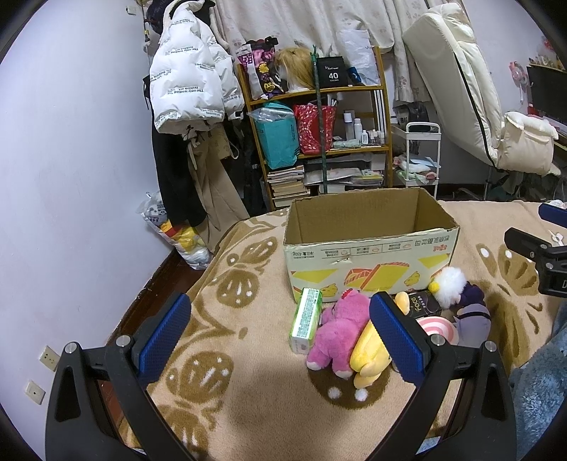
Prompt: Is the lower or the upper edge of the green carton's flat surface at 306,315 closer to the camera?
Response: the lower edge

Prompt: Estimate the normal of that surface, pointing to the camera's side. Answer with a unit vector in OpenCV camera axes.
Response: [-0.06, -0.79, -0.61]

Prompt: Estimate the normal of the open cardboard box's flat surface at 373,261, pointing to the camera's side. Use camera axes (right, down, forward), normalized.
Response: [-0.09, 0.56, -0.83]

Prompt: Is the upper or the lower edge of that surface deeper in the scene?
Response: the lower edge

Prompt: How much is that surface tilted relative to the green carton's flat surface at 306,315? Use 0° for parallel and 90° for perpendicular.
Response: 86°

